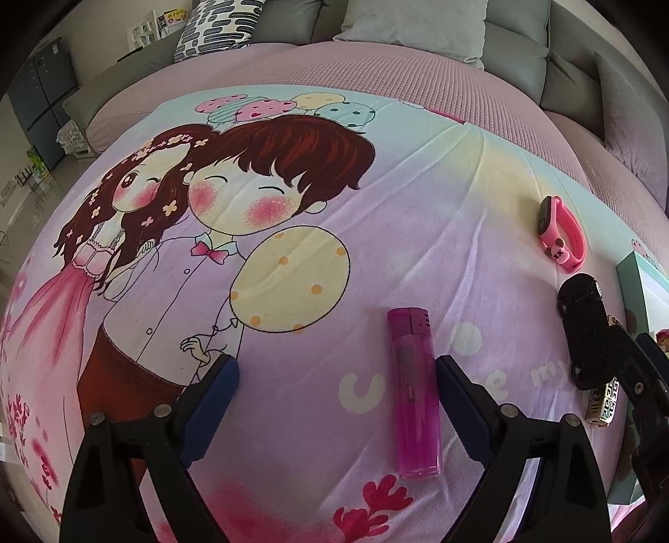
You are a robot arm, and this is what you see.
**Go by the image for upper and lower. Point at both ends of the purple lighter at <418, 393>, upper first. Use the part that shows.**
<409, 306> and <420, 478>

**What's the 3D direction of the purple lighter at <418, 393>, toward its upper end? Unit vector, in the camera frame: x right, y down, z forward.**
x=-0.02, y=-0.87, z=0.50

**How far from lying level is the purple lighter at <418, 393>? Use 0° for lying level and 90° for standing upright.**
1°

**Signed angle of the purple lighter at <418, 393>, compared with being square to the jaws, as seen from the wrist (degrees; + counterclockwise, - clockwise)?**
1

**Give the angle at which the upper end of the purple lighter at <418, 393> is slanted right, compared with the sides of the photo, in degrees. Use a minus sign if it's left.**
-4

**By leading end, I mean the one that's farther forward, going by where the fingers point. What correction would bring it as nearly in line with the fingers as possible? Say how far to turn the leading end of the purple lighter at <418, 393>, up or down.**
Turn it 48° down

